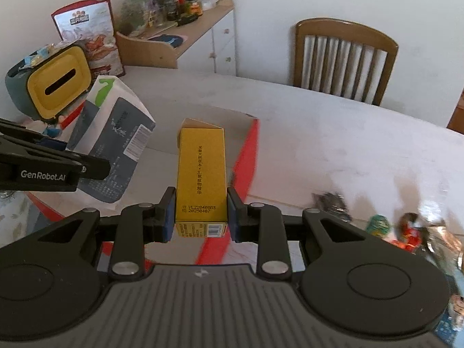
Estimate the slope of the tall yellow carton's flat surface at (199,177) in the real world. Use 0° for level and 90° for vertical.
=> 8 degrees
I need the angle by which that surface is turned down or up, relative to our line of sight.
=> 30 degrees up
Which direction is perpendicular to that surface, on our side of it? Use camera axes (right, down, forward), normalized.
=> [0.09, -0.52, -0.85]
